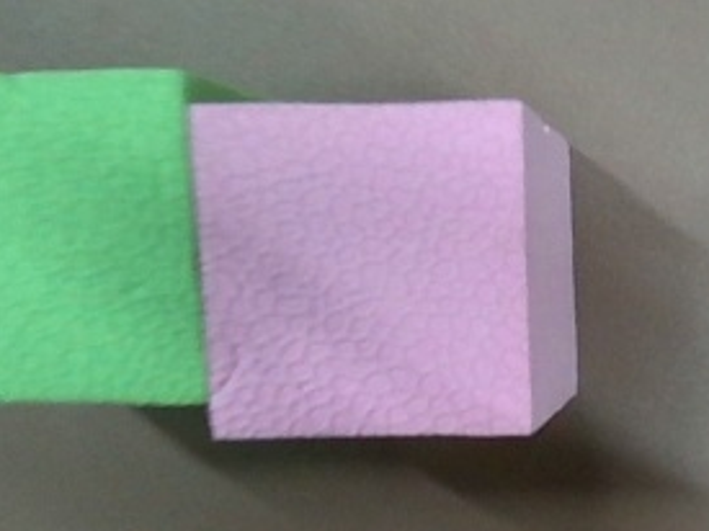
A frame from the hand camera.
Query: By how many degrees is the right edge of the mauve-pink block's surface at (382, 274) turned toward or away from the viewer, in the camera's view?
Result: 18° toward
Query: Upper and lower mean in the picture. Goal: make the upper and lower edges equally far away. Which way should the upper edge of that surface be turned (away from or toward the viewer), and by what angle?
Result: 0°
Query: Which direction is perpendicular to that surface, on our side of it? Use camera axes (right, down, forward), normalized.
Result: (-0.33, 0.00, -0.94)
